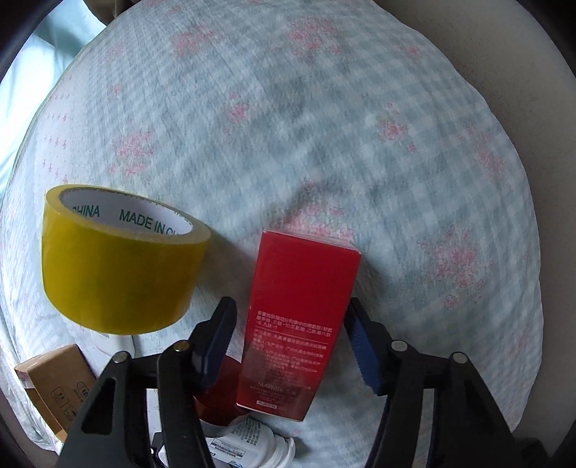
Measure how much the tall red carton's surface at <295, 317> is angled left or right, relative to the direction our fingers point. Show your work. Normal (right, down, forward): x=-0.10, y=0.03, z=-0.99
Fingers: x=0.00, y=-0.20, z=0.98
Result: 6° left.
